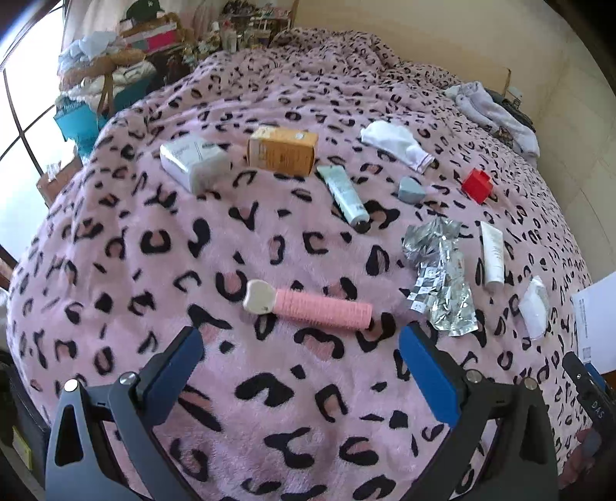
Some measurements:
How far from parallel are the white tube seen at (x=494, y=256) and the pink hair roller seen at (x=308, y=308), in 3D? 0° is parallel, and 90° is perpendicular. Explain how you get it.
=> Ends: upper (x=490, y=220); lower (x=495, y=292)
Axis, lower to upper (right, down, forward): (0.40, -0.77, 0.50)
Other ends: right (x=371, y=319); left (x=245, y=293)
Other axis, left to right: (0.97, 0.22, 0.06)
Result: 75°.
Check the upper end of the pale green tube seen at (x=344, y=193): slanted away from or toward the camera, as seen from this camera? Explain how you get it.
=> Ends: upper (x=325, y=160); lower (x=362, y=226)
Axis, lower to upper (right, down, forward): (-0.25, -0.78, 0.57)
Result: Away.
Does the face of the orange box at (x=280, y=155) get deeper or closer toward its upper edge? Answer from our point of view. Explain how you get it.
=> Normal (right, down, forward): (-0.16, 0.68, -0.72)
Result: Closer.
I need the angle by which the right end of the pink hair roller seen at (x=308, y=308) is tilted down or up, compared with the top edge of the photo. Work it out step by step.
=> Ends: right (x=371, y=319); left (x=245, y=293)
Result: 12° down.
